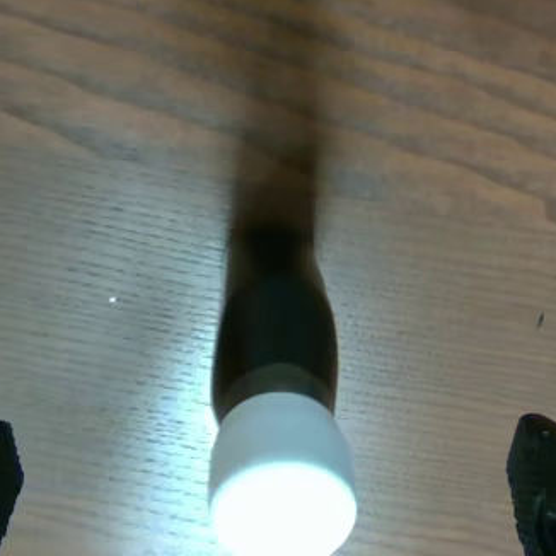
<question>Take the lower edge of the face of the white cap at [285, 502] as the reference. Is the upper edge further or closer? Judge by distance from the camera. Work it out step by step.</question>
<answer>Normal (right, down, forward): [0.06, 0.39, -0.92]
Result: Closer.</answer>
